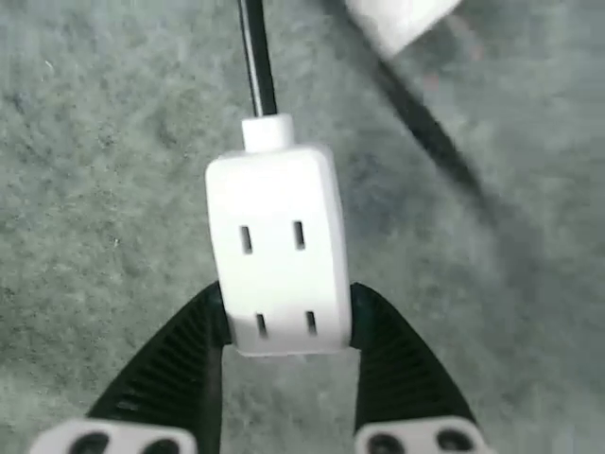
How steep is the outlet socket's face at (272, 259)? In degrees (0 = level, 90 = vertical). 13 deg.
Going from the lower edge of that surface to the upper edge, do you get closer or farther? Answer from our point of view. Closer.
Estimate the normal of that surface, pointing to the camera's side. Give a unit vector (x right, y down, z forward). (-0.05, 0.29, -0.96)
